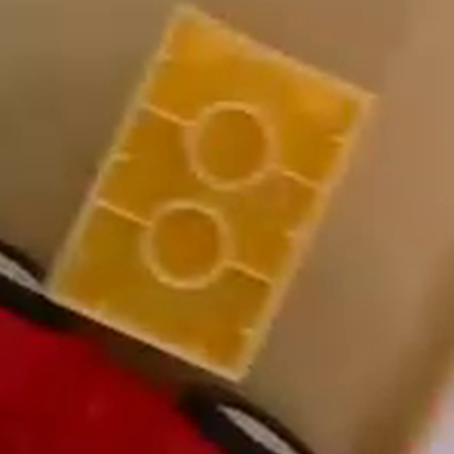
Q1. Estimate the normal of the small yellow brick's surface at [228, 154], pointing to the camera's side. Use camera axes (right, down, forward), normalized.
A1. [-0.05, 0.04, -1.00]

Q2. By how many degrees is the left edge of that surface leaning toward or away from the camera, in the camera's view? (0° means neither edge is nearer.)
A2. Away by 3 degrees.

